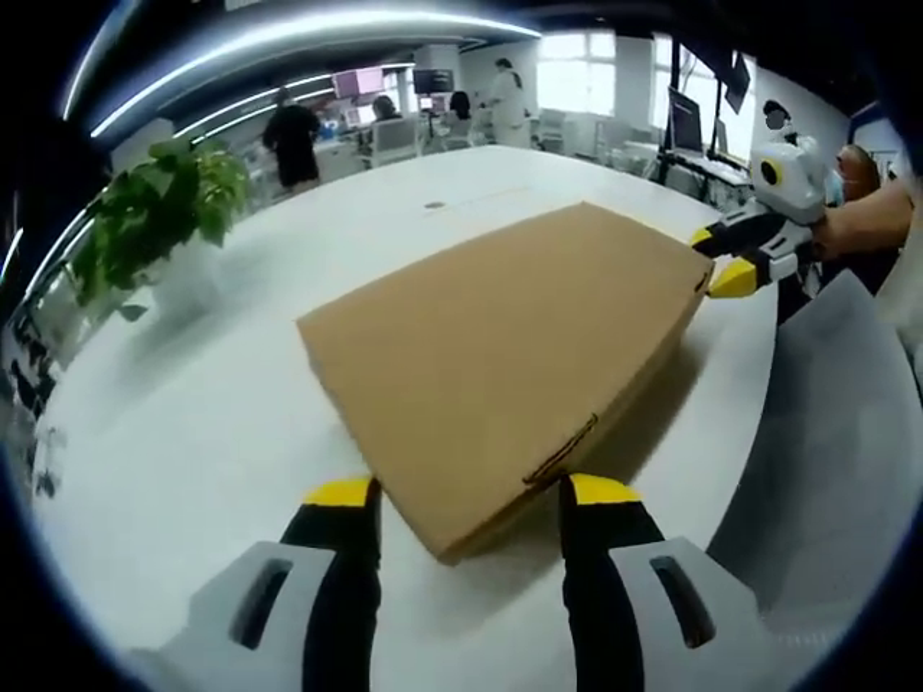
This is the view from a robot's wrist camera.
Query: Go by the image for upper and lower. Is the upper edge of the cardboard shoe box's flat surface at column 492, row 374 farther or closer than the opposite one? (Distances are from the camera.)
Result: farther
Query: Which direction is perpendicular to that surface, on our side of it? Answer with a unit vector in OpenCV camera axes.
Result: (-0.08, -0.70, -0.71)
